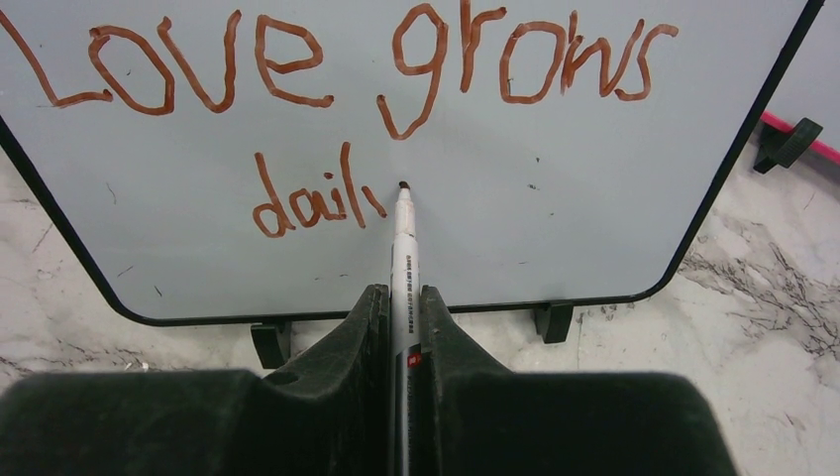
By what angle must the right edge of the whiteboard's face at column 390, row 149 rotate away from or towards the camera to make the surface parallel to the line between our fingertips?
Turn it towards the camera by 4 degrees
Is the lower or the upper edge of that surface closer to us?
The upper edge
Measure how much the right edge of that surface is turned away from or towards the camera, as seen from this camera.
0 degrees
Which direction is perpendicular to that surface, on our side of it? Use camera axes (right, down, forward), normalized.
[0.06, 0.64, -0.76]
